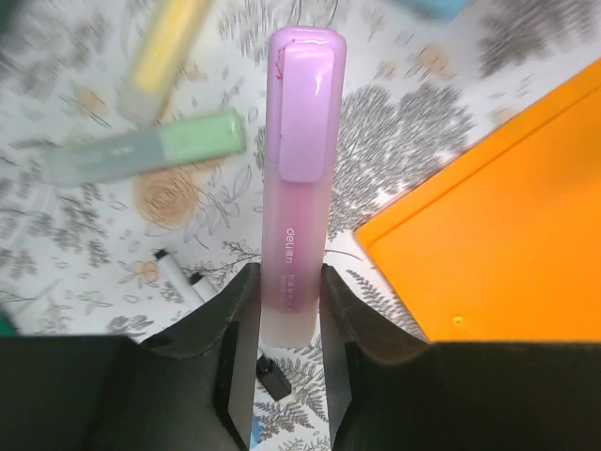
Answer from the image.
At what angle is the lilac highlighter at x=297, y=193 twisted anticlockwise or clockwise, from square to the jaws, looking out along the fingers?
3 degrees clockwise.
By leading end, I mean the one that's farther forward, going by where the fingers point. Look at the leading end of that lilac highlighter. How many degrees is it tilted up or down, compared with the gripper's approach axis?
65 degrees up.
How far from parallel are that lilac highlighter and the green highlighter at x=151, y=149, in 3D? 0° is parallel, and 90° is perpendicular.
75 degrees.
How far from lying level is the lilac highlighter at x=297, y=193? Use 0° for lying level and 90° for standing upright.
14 degrees.
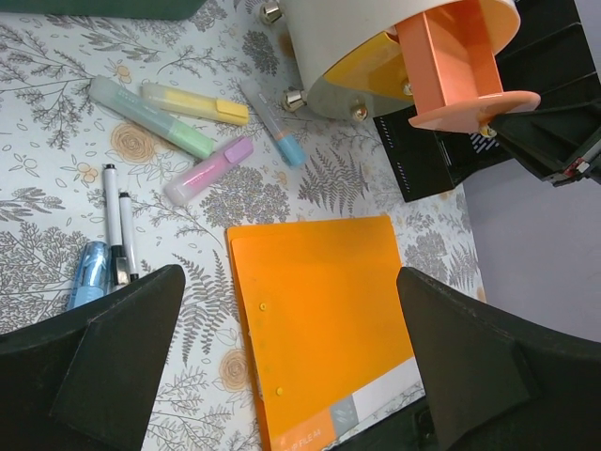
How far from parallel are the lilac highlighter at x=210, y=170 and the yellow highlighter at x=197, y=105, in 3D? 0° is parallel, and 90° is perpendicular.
37 degrees.
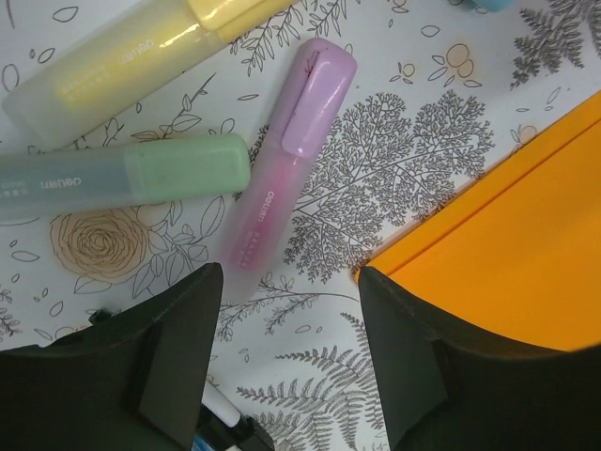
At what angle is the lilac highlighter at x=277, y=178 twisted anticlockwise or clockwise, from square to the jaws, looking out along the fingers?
27 degrees clockwise.
